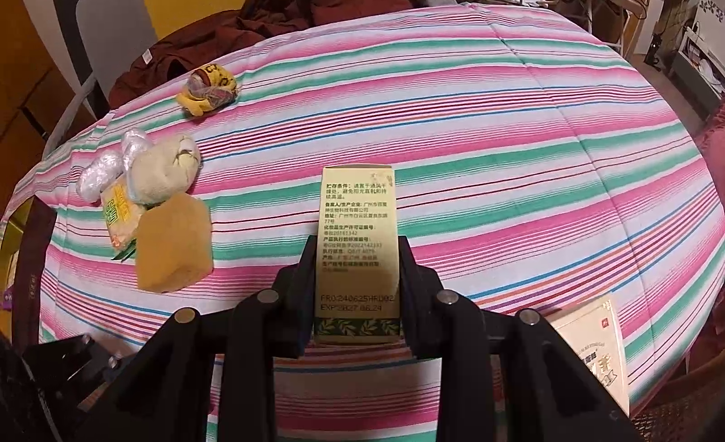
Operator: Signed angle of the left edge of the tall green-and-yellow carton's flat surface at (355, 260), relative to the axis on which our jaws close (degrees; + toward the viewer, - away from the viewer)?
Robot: -2
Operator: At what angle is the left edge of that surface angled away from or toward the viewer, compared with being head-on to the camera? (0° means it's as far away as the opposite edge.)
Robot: 2 degrees away from the viewer
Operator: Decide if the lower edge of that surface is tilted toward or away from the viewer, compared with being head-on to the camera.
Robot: toward the viewer
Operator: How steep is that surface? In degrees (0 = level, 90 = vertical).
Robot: 10 degrees
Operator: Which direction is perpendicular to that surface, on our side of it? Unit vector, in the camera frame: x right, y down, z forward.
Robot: [-0.01, -0.31, -0.95]
